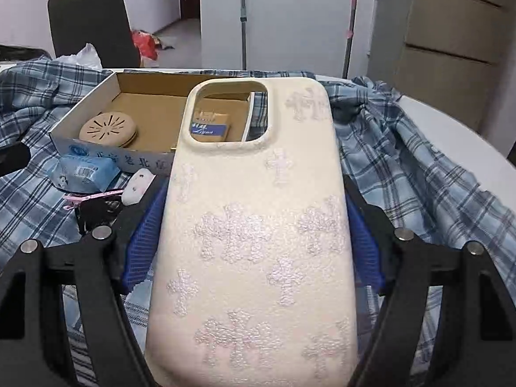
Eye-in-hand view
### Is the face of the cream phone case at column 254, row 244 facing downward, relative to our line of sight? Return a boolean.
False

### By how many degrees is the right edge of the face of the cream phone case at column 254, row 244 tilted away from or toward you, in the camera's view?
4° toward

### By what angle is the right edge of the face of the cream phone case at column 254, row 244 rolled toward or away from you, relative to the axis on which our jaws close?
5° toward

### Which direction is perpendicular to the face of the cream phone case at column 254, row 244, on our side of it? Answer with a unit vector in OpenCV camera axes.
(-0.05, -0.42, -0.91)

